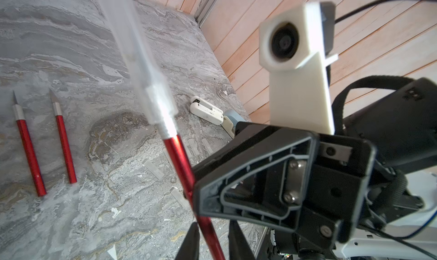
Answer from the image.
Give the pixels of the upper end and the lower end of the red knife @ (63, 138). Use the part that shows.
(52, 89) and (74, 183)
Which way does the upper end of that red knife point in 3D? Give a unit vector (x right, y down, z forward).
(-0.38, -0.91, 0.20)
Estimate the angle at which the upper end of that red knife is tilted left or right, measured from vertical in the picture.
13 degrees left
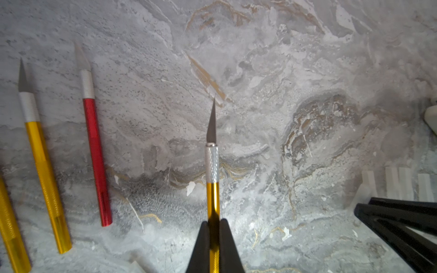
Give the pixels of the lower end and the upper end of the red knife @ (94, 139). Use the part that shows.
(107, 226) and (81, 44)
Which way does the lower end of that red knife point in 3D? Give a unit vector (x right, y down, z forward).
(0.09, 0.99, 0.06)
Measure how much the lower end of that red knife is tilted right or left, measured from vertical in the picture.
8 degrees right
